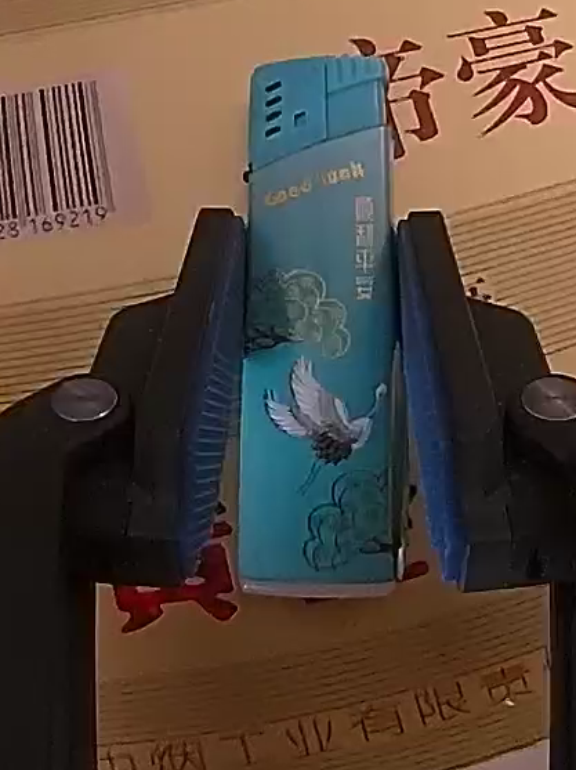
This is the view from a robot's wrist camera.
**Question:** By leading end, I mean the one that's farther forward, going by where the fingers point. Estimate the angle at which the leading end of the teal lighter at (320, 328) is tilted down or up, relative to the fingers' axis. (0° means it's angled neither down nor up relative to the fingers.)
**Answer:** 45 deg up

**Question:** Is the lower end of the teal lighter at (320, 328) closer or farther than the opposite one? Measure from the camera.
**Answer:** closer

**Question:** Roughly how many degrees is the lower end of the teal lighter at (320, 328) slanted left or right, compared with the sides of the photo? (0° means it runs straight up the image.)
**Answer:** 0 deg

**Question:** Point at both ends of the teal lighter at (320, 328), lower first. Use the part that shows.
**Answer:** (319, 596) and (321, 55)

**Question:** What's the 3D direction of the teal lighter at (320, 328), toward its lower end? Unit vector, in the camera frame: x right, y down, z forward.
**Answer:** [-0.01, 1.00, -0.08]

